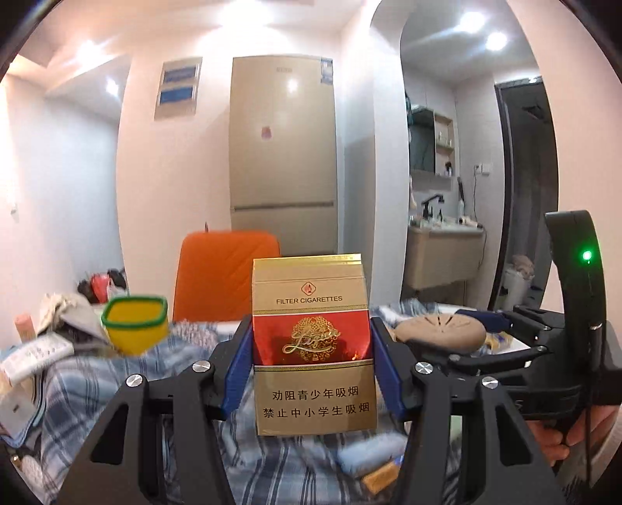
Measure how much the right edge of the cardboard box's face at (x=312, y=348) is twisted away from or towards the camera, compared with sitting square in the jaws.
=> 2 deg towards
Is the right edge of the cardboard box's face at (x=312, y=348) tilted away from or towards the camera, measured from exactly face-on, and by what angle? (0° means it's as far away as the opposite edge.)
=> 1 deg towards
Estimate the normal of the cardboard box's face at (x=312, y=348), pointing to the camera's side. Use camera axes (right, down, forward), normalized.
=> (-0.01, -0.41, -0.91)
